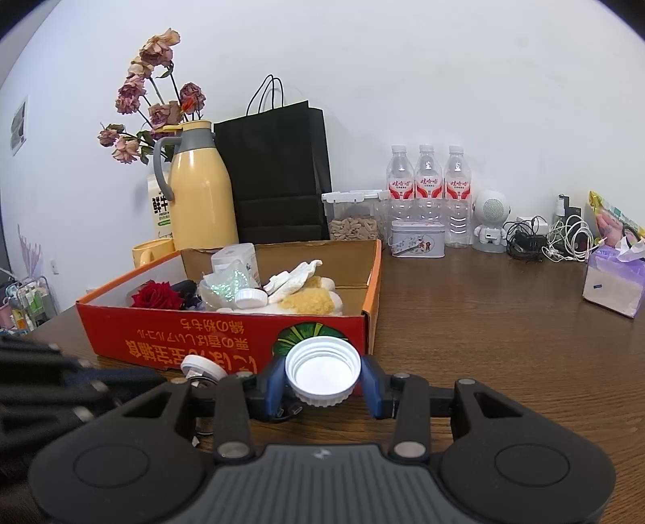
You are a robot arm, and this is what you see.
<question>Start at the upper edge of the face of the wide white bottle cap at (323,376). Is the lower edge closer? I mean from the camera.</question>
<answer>Yes</answer>
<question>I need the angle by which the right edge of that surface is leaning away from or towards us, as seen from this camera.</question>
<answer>0°</answer>
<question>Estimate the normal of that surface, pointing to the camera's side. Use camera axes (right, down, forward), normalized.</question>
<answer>[0.00, -0.85, -0.52]</answer>
